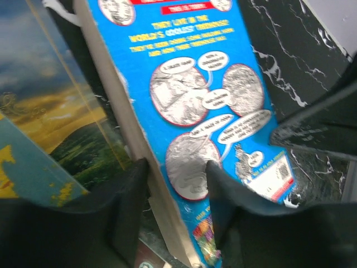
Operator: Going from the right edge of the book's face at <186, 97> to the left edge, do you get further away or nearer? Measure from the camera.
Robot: Nearer
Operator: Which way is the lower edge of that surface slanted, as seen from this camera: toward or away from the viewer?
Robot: Toward
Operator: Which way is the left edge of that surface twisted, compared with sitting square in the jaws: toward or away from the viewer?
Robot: Toward
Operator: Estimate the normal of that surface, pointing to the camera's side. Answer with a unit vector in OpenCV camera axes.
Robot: [0.45, -0.11, -0.89]
